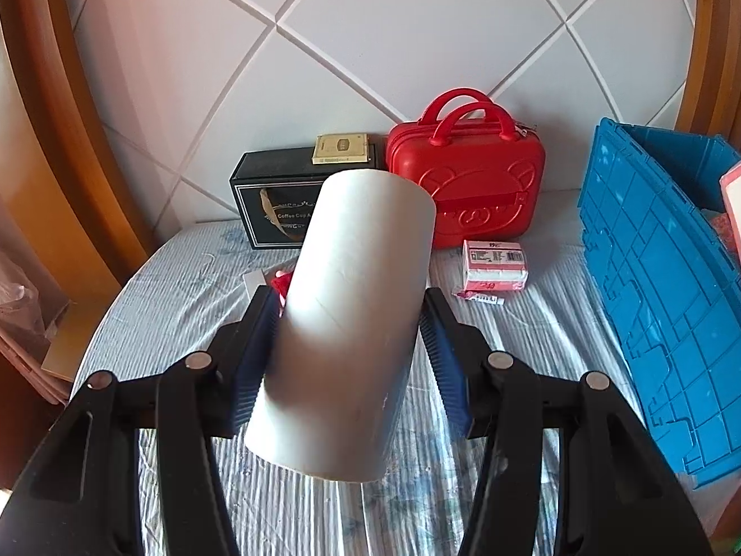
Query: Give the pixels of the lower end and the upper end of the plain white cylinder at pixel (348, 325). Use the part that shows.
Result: (307, 474) and (386, 172)
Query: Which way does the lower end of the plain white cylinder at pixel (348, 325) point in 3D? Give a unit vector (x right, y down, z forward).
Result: x=-0.22, y=0.93, z=-0.31
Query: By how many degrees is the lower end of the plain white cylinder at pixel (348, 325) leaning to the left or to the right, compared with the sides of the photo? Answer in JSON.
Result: {"direction": "left", "degrees": 15}
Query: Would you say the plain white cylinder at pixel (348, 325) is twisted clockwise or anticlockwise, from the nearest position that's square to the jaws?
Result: clockwise
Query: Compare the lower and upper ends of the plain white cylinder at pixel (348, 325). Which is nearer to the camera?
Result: lower
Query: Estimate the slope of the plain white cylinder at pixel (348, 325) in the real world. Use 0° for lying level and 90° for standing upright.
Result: 21°
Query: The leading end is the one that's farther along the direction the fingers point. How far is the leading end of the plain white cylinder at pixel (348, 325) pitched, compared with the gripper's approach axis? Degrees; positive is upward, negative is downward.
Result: 45
